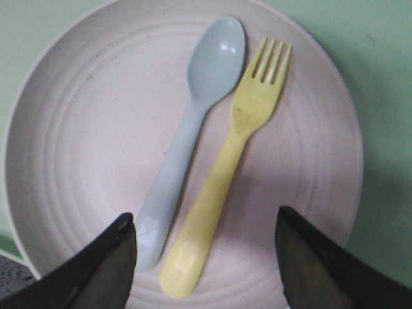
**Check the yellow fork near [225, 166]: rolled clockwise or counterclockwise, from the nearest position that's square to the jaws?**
Clockwise

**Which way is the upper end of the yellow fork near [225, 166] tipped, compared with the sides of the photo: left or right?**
Right

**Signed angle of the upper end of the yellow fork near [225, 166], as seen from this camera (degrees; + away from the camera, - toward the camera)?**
0

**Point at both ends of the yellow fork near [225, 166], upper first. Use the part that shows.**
[279, 41] and [170, 296]

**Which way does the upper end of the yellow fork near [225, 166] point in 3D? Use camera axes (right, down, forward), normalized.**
[0.40, -0.92, 0.01]

